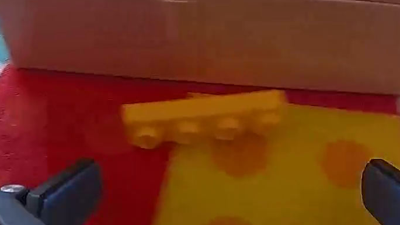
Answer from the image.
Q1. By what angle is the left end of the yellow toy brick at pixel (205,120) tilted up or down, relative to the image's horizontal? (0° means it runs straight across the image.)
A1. 7 deg down.

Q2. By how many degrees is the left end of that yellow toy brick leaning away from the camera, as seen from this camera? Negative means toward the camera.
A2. -3

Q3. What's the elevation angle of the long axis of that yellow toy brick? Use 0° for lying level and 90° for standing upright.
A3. 0 deg.

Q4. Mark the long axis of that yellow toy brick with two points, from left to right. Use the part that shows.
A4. (122,129) and (288,109)

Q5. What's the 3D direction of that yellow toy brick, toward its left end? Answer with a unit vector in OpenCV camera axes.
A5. [-0.99, 0.12, -0.04]

